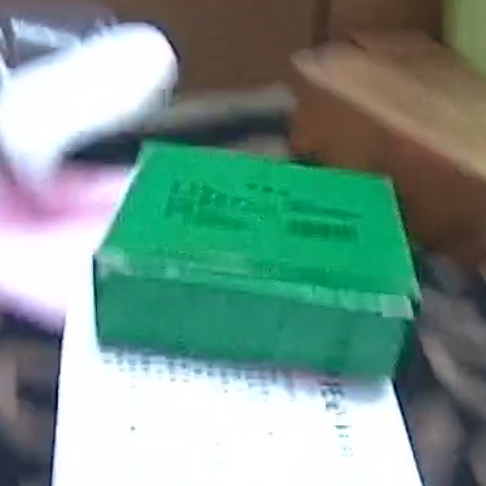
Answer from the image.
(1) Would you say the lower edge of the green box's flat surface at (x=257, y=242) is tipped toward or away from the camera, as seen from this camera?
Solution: toward
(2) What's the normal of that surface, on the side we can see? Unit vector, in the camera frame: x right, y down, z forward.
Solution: [0.12, -0.84, -0.53]
